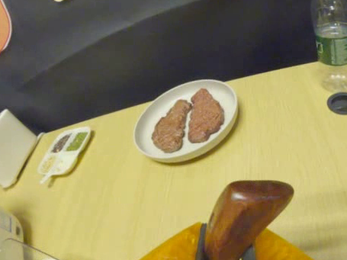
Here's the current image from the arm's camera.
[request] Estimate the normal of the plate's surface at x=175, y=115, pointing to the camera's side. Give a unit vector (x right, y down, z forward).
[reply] [-0.50, -0.62, -0.61]
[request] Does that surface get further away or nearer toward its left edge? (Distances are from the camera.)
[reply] further away
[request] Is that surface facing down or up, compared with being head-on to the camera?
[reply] up
